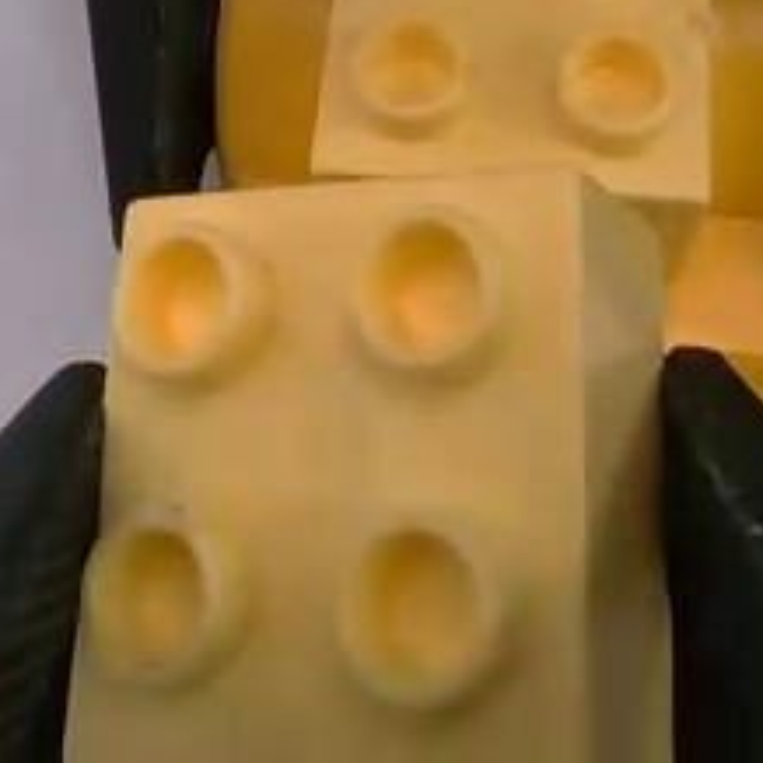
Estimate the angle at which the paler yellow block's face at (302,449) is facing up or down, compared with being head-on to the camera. Up by 4°.
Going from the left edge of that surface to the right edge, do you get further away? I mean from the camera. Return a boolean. False
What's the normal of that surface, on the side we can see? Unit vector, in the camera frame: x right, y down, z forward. x=-0.23, y=-0.11, z=-0.97
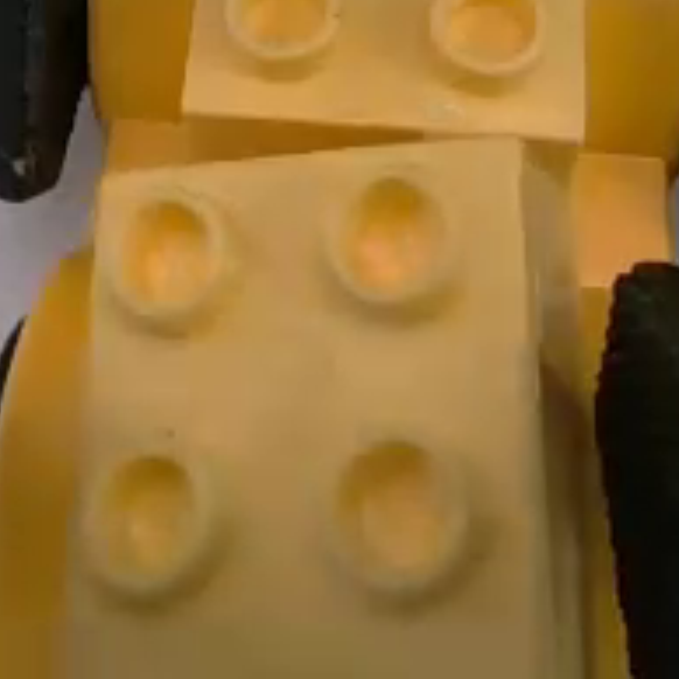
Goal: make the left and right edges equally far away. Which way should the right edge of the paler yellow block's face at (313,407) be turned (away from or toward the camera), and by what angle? Turn it away from the camera by 5°.
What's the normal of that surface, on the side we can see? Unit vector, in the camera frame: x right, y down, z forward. x=-0.07, y=-0.23, z=-0.97
